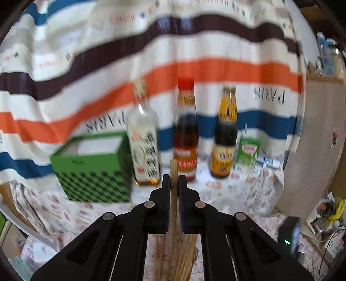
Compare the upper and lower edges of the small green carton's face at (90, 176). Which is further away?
the lower edge
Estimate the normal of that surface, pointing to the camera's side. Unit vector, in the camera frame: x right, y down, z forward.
x=0.20, y=0.38, z=-0.90
